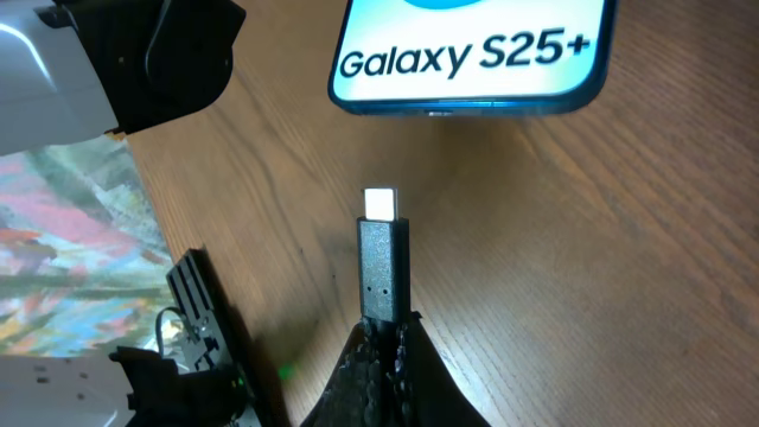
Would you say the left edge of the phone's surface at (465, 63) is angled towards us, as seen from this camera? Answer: No.
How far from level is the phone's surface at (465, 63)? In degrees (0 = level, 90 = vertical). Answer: 1°.
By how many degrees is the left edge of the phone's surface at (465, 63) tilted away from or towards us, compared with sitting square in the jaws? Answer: Away by 29°.
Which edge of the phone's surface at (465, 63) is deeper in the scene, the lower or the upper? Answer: Upper.
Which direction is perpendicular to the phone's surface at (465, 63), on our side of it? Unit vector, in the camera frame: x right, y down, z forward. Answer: [-0.48, -0.19, -0.86]
